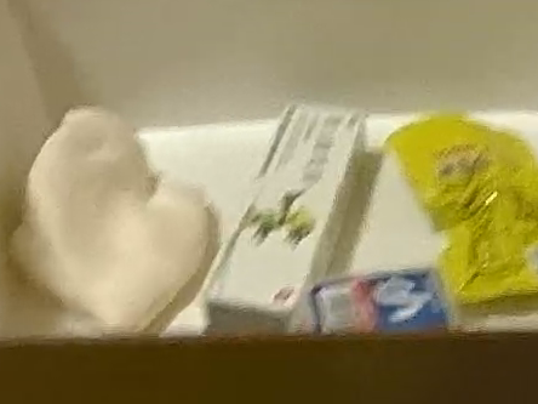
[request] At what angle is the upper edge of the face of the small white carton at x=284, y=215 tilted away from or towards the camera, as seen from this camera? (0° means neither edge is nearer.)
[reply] Away from the camera by 47 degrees.
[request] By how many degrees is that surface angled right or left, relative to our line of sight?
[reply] Left by 6 degrees.
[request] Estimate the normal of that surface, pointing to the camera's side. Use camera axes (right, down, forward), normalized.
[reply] x=-0.09, y=-0.74, z=-0.67
